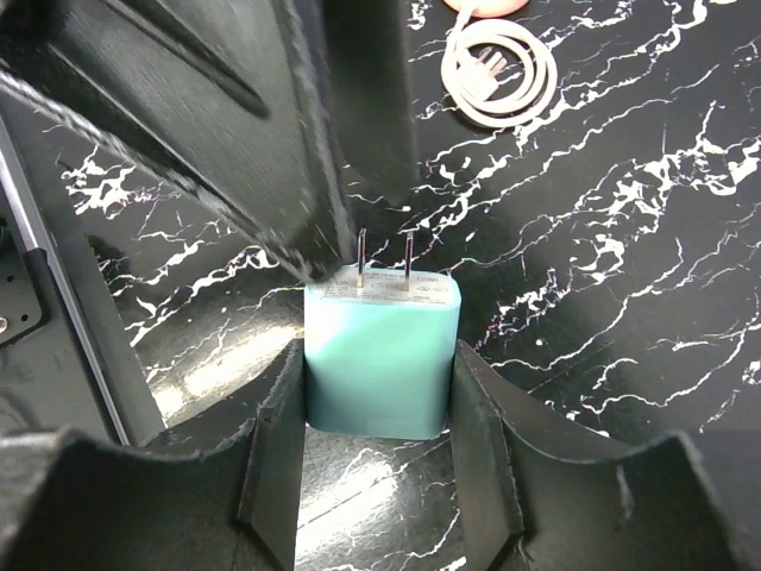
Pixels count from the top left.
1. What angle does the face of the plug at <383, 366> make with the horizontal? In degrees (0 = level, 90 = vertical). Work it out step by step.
Normal (right, down, forward): x=-0.04, y=0.30, z=-0.95
Up: x=-0.07, y=-0.26, z=-0.96
Result: 32 degrees.
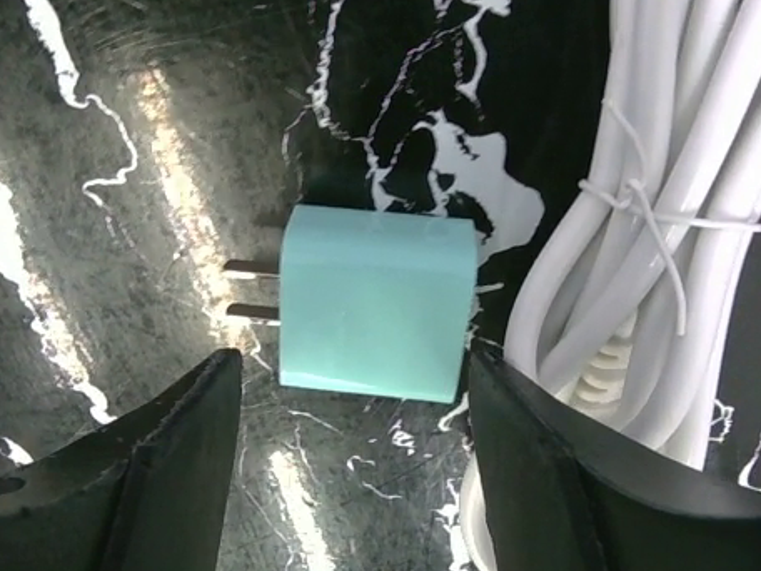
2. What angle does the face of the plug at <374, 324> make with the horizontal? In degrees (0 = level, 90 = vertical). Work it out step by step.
Normal (right, down, forward): x=-0.10, y=0.44, z=-0.89
Up: x=-0.04, y=0.51, z=-0.86
Result: 5 degrees.
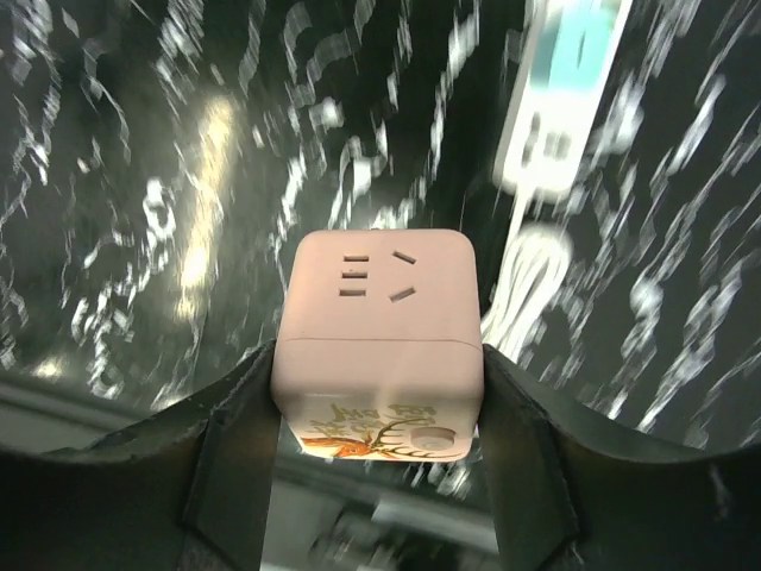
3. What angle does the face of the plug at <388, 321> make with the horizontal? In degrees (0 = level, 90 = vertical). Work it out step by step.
Normal (right, down, forward): x=-0.06, y=-0.61, z=-0.79
Up: x=-0.03, y=0.34, z=-0.94
Result: 57 degrees.
